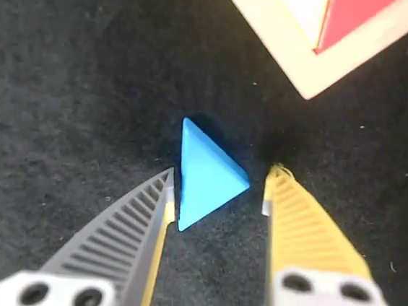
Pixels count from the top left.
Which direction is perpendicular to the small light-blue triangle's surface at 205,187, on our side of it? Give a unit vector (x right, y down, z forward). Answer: x=-0.17, y=0.47, z=-0.87
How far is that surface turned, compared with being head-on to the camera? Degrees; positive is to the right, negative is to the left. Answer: -12
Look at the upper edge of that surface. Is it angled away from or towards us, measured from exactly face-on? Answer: towards us
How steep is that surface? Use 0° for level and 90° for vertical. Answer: 7°
